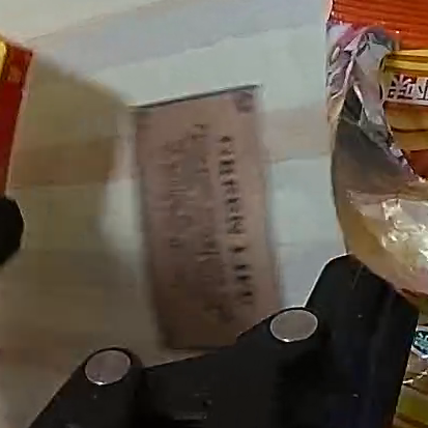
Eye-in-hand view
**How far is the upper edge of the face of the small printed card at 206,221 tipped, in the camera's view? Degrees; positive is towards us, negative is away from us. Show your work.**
Normal (right, down, forward): [-0.57, 0.07, -0.82]
Result: 5

